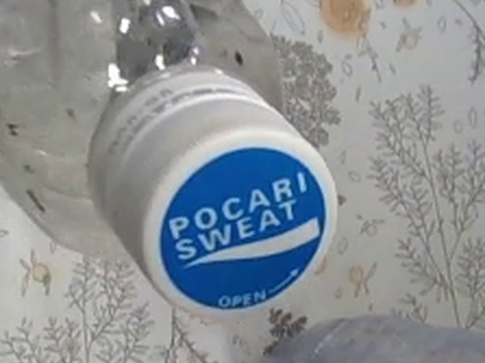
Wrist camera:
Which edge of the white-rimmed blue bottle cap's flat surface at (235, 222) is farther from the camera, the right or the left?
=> right
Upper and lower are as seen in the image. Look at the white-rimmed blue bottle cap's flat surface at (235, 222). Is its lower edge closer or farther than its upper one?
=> farther
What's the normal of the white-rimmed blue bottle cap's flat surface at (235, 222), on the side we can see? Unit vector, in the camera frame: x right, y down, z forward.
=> (0.37, 0.37, -0.85)
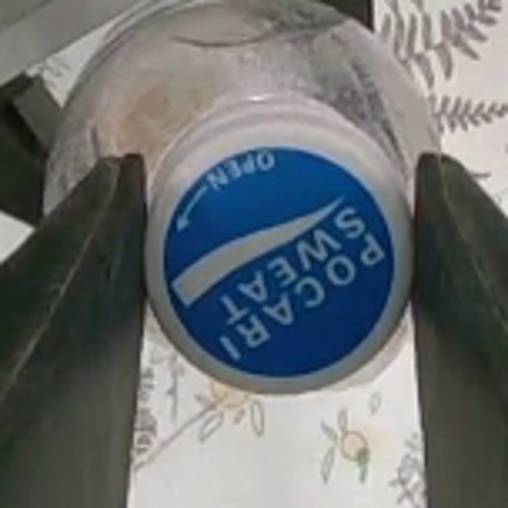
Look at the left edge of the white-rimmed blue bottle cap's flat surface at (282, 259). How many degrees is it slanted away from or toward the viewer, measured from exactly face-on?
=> 3 degrees toward
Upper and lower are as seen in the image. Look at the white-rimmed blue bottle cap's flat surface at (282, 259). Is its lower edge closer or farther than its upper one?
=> farther
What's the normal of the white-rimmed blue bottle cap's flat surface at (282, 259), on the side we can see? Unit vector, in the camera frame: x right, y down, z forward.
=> (0.03, 0.29, -0.96)
